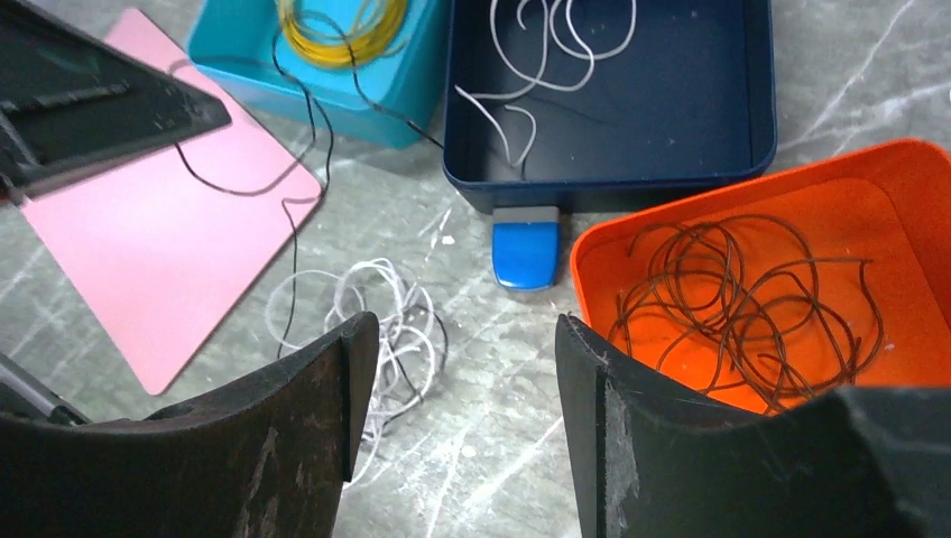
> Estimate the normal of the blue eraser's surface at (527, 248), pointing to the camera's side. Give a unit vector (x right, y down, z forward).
(-0.28, -0.12, -0.95)
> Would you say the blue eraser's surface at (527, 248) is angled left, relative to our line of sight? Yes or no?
Yes
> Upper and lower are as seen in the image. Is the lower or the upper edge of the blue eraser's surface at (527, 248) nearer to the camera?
The lower edge
